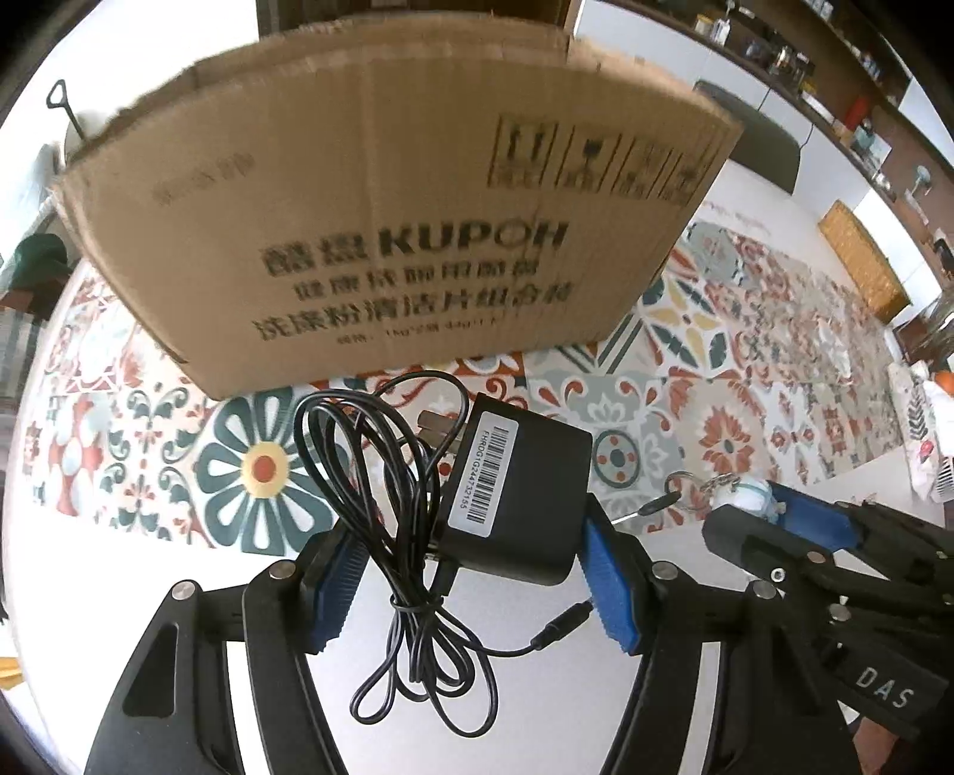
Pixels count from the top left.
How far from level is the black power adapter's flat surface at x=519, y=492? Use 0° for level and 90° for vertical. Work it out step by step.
Normal (right, down, forward): x=0.21, y=-0.48, z=-0.85
Up: x=0.12, y=-0.44, z=-0.89
Result: 6 deg
